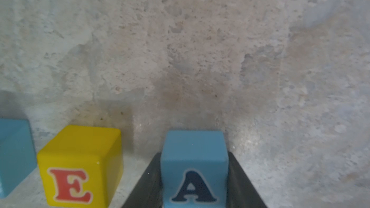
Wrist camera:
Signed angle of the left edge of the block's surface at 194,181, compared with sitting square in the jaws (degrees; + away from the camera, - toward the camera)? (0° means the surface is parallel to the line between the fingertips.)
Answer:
0
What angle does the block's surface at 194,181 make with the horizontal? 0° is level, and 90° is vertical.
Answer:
10°
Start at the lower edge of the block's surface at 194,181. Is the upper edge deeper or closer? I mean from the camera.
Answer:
Closer
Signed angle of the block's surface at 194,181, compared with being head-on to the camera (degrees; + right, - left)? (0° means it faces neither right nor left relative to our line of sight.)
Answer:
0
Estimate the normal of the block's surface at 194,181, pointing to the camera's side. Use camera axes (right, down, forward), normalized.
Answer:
(-0.06, 0.36, -0.93)
